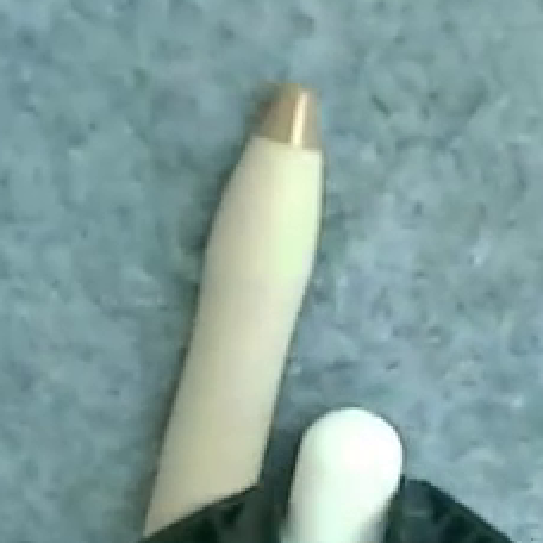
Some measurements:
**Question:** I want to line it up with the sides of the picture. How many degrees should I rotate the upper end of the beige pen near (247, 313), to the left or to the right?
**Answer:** Turn it to the left by 14 degrees

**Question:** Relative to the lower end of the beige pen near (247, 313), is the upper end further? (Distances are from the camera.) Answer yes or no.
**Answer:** No

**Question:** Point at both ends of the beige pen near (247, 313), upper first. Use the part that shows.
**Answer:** (304, 86) and (188, 542)

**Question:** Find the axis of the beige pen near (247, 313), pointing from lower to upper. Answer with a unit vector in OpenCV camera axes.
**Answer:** (0.24, -0.93, -0.28)

